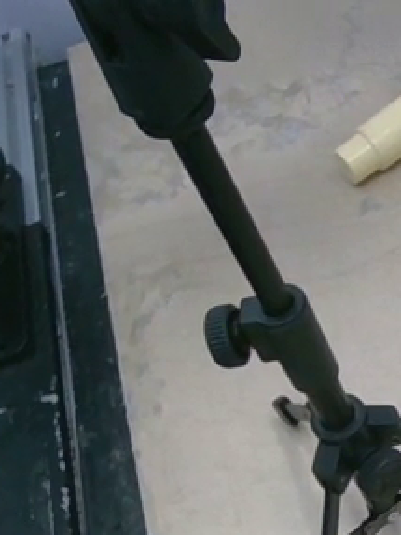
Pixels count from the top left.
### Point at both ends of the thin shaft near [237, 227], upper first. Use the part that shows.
[188, 132] and [283, 314]

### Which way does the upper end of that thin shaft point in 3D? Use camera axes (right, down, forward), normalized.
(-0.36, -0.61, -0.70)

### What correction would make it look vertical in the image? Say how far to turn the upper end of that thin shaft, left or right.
turn it right by 28°

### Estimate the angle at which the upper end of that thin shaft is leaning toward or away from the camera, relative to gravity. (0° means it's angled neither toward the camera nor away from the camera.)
toward by 6°

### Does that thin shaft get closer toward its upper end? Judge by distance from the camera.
yes

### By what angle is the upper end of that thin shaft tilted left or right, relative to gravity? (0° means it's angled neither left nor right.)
left by 1°

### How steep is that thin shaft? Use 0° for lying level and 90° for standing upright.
84°

